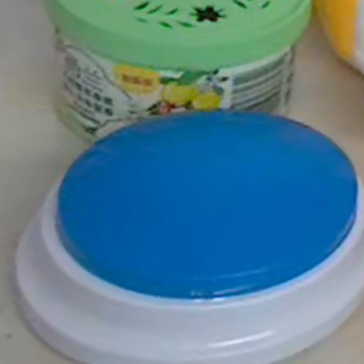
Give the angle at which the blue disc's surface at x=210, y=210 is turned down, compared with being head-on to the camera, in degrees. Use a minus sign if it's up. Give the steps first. Normal (right, down, forward): [0.04, -0.66, -0.75]
Result: -40
